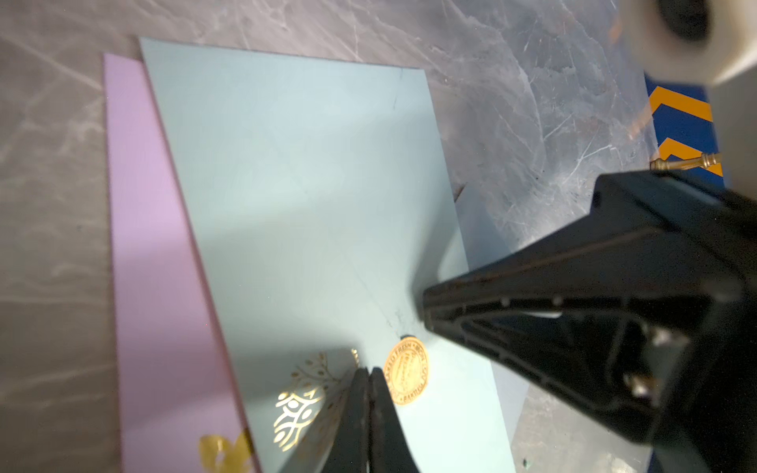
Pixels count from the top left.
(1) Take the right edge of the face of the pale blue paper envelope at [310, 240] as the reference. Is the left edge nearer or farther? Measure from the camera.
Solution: Nearer
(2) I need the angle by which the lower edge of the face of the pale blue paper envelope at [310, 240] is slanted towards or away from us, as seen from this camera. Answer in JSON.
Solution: {"direction": "towards", "degrees": 3}
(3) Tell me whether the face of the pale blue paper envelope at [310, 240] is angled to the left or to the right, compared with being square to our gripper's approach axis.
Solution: Right
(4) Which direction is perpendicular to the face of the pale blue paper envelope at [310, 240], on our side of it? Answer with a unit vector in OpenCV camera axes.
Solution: x=0.58, y=-0.07, z=-0.81
